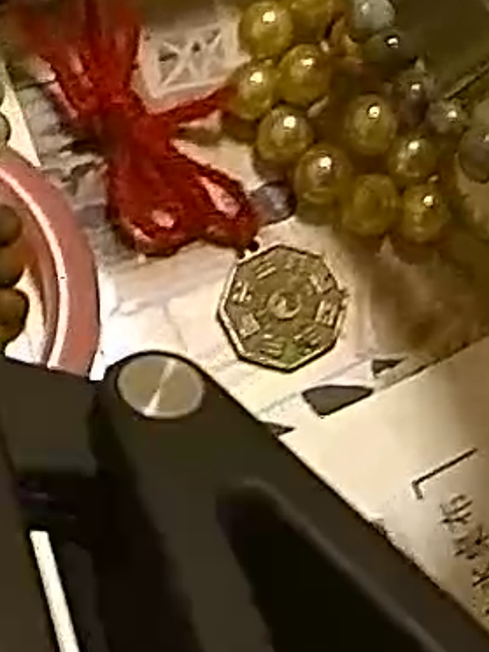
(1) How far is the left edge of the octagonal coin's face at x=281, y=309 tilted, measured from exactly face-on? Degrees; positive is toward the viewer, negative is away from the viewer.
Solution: 15
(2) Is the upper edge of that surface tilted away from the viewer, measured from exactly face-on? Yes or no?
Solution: yes
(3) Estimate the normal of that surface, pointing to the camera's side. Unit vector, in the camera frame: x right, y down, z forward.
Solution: [0.21, -0.38, -0.90]
